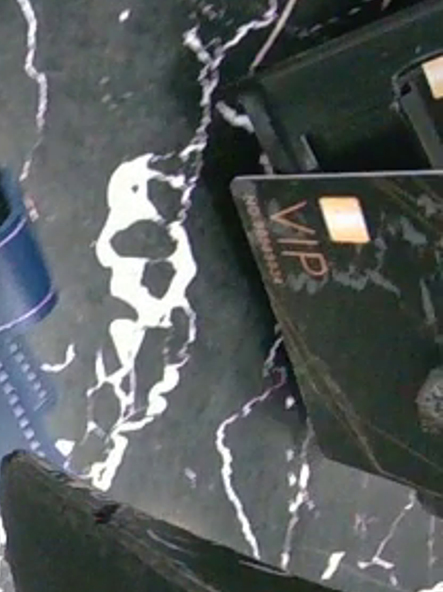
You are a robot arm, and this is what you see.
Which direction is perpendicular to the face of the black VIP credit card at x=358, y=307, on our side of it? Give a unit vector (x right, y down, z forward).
(-0.70, 0.46, -0.54)
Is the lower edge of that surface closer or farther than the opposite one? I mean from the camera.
farther
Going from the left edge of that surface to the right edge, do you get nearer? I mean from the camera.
yes
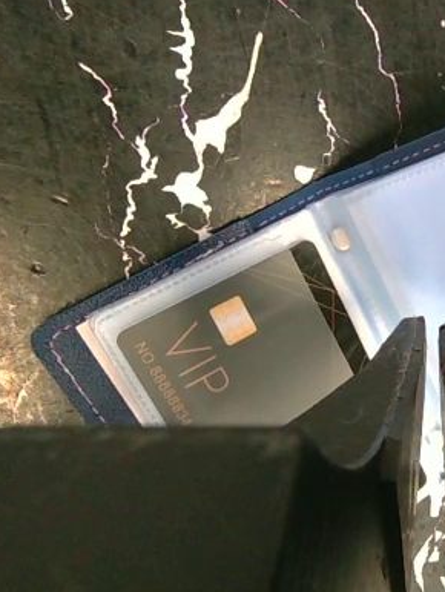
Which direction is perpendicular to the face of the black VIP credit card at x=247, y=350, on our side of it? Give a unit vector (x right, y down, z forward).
(0.09, 0.15, -0.98)
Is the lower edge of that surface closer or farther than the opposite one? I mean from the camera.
farther
